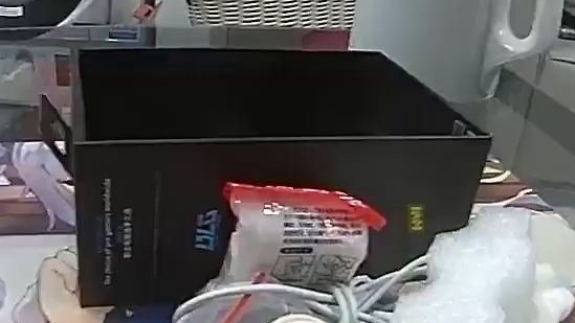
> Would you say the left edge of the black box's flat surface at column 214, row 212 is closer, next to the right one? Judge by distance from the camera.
Yes.
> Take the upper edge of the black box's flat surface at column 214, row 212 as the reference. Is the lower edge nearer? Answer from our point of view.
No.
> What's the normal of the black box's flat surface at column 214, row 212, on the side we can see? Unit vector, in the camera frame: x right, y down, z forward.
(0.31, 0.44, -0.84)
